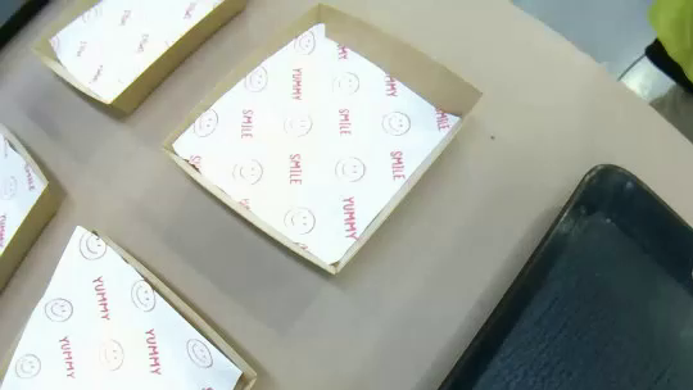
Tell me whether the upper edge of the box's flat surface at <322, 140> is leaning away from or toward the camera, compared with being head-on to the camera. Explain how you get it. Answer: Normal (right, down, forward): x=0.00, y=-0.41, z=-0.91
Result: Away from the camera
